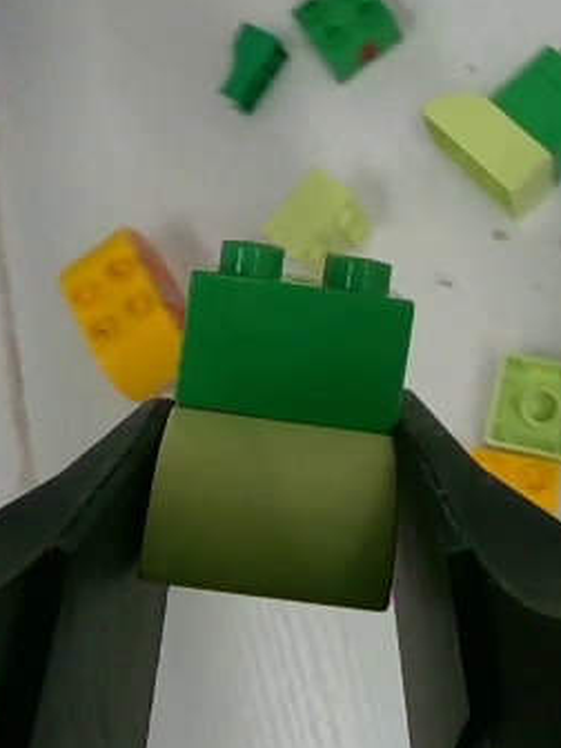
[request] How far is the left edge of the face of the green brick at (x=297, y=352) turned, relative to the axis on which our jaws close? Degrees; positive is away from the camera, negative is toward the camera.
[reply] 0
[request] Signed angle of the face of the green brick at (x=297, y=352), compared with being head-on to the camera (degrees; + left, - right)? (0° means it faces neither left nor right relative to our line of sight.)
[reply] 2
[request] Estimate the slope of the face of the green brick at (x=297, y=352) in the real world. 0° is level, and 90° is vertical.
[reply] 15 degrees.
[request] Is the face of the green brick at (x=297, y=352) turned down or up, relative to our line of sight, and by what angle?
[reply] 7 degrees up.
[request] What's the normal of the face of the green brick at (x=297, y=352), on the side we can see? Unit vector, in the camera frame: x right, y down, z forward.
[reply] [-0.05, -0.10, -0.99]
